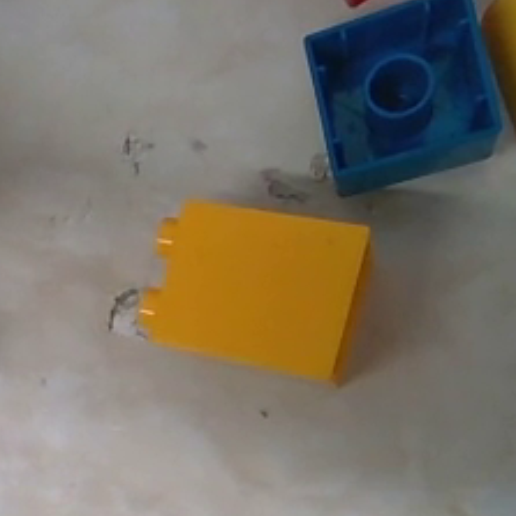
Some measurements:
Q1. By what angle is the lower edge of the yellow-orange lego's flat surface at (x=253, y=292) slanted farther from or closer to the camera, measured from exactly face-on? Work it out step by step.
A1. Normal (right, down, forward): x=-0.13, y=-0.18, z=-0.98
Result: 8 deg closer

